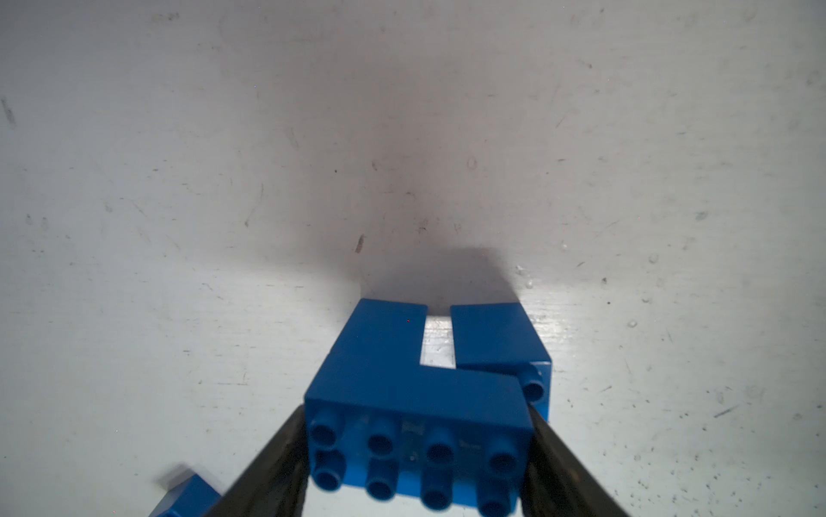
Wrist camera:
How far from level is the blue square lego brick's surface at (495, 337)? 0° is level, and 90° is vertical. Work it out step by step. Normal (right, down, forward): (-0.09, -0.92, -0.39)
Up: (-0.08, 0.35, -0.93)
Result: 87 degrees
